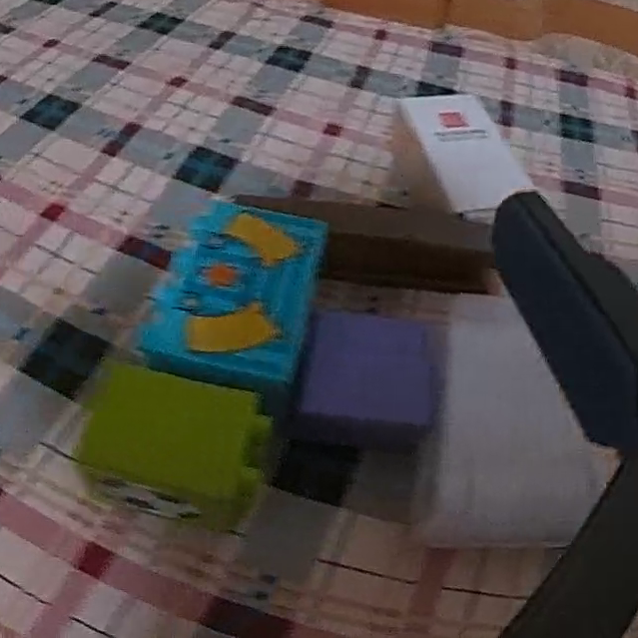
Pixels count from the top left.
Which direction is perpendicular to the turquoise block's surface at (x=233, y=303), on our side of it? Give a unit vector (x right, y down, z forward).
x=0.14, y=-0.58, z=-0.80
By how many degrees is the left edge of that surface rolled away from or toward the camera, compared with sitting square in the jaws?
Toward by 2°
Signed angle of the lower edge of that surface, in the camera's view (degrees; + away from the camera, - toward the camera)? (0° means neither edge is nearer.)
-37
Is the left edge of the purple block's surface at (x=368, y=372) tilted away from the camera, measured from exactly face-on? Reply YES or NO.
NO
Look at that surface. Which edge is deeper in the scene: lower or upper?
Upper
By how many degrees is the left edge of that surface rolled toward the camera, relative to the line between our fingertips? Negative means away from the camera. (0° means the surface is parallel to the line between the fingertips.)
3
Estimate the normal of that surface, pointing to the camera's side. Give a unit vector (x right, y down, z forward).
x=0.14, y=-0.57, z=-0.81
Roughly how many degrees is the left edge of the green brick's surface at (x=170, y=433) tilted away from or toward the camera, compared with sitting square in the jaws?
Toward by 2°
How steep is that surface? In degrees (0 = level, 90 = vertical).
3°
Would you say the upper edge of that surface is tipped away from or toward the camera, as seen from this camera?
Away
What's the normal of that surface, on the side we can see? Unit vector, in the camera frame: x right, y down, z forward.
x=0.13, y=-0.54, z=-0.83
